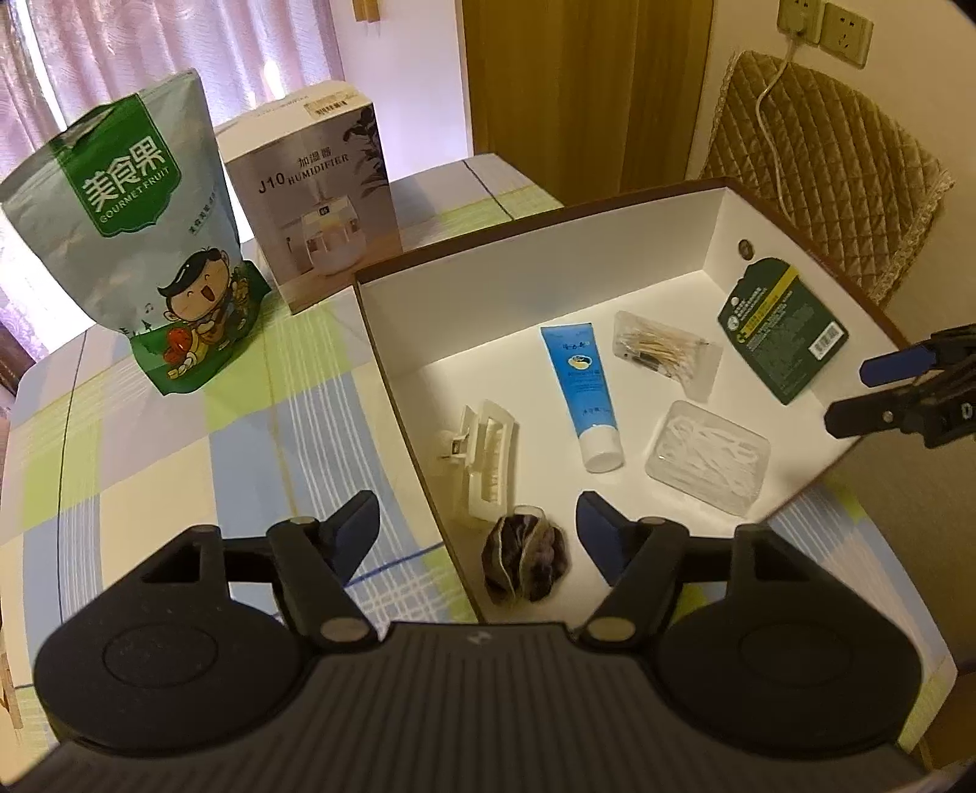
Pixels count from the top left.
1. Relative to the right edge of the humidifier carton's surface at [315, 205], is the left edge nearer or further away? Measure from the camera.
nearer
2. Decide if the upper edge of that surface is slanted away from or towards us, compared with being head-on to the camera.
towards
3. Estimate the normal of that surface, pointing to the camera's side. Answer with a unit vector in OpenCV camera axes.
[0.56, 0.68, -0.48]
